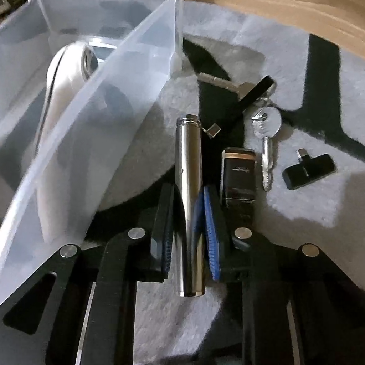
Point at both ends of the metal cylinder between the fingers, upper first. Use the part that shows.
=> (188,114) and (188,296)
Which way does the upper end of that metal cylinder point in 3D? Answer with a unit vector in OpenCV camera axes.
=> (0.01, -0.97, 0.25)
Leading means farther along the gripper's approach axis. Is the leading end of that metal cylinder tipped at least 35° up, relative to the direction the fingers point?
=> Yes
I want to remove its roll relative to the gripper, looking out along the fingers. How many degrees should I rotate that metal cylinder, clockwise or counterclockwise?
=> 0°
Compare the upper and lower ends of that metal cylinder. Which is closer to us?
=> The lower end
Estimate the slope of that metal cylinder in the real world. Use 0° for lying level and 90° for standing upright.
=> 2°
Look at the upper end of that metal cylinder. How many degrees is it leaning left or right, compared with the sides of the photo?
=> 0°
